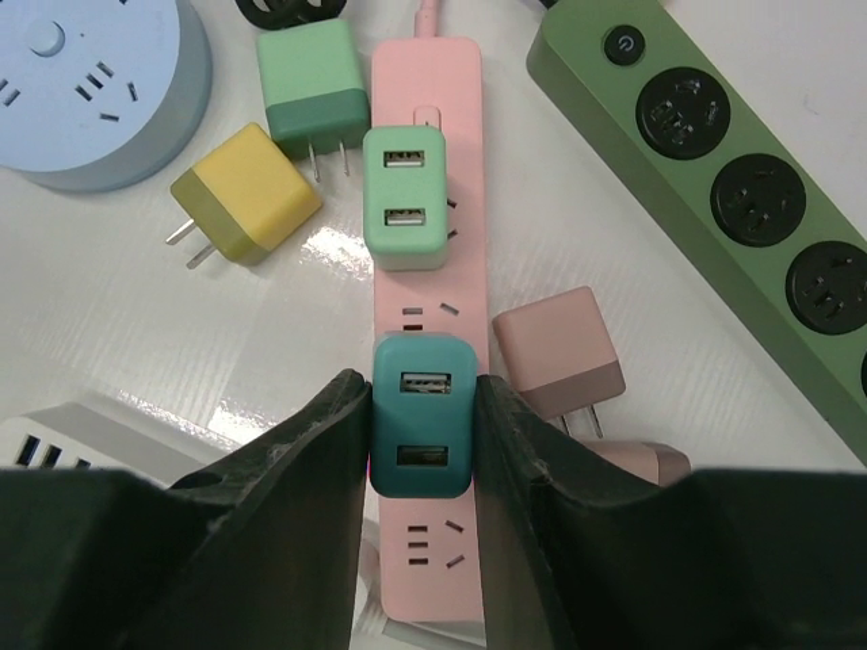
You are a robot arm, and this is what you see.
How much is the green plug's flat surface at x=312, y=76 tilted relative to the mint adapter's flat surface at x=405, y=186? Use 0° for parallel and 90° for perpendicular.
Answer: 2 degrees
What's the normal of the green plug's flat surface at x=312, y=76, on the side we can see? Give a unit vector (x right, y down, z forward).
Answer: [-0.01, -0.06, -1.00]
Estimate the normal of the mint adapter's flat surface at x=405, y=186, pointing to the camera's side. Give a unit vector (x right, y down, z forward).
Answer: [0.01, -0.04, -1.00]
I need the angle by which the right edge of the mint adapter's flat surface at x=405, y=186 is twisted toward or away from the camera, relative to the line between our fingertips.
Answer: 0 degrees
